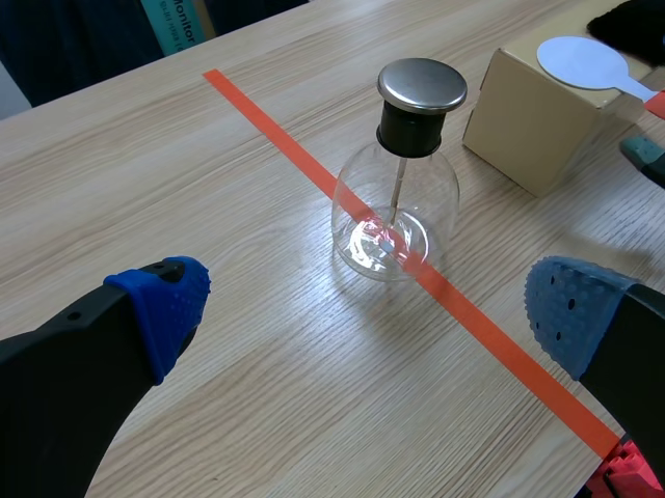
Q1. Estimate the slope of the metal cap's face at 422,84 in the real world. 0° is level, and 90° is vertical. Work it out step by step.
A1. Normal (right, down, forward): x=0.02, y=-0.55, z=-0.84
Up: x=-0.01, y=-0.56, z=-0.83
Result: 2°

